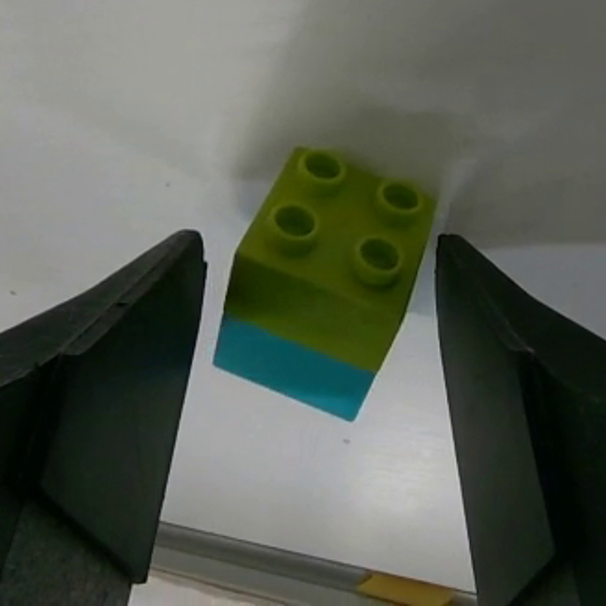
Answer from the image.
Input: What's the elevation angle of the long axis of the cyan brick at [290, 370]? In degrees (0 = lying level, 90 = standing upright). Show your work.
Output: Ends: left [214, 338]; right [366, 401]
Axis, right to left (right, down, forward): x=-0.93, y=-0.38, z=0.02
Up: x=-0.32, y=0.73, z=-0.60
Result: 1 degree
